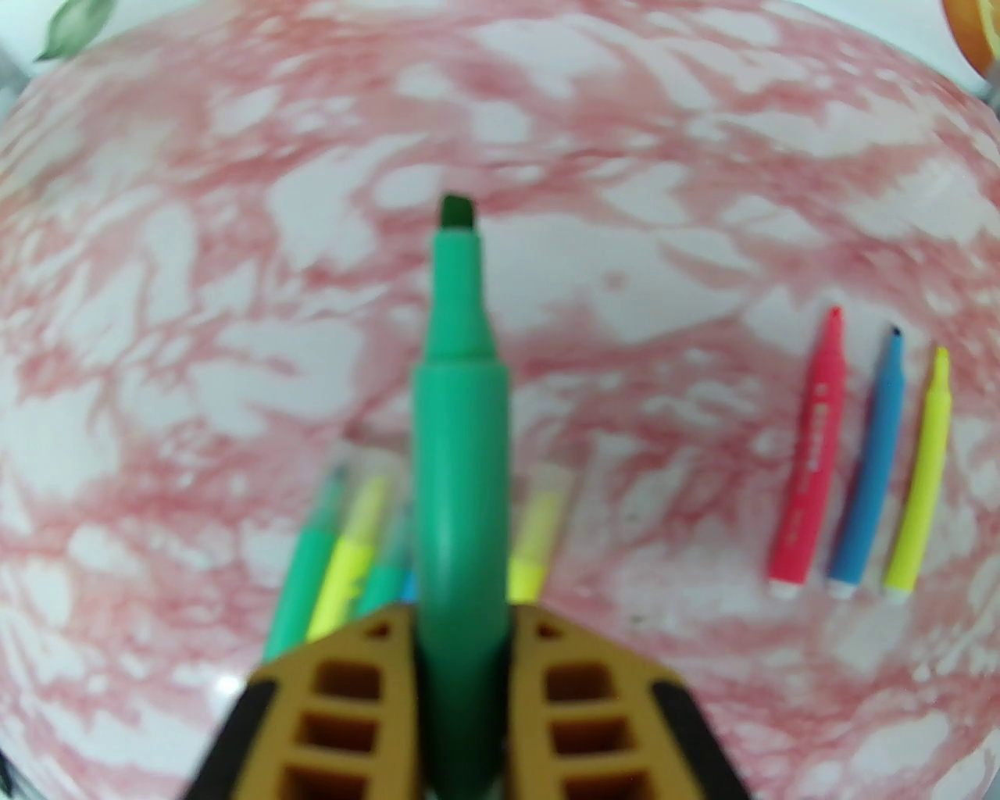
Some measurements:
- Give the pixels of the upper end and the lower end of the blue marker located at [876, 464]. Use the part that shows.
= [895, 327] and [836, 597]
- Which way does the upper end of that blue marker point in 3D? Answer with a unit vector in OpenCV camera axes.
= (0.40, -0.90, 0.18)
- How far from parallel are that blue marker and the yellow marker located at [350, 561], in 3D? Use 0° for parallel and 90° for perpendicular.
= 6 degrees
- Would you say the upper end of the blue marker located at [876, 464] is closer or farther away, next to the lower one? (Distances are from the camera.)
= farther away
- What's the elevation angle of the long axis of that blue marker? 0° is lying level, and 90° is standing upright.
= 1 degree
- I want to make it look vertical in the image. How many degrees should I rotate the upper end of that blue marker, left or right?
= turn it left by 12 degrees
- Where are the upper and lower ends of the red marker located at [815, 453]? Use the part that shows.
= [832, 306] and [779, 596]
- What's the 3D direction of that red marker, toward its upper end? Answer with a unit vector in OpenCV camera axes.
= (0.31, -0.93, 0.18)
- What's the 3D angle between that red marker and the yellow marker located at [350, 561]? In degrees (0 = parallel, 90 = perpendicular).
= 4 degrees
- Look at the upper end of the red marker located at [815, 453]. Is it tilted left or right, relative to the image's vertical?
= right
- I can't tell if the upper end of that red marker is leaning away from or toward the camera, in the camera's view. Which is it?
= away
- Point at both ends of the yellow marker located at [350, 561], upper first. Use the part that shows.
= [380, 474] and [321, 646]
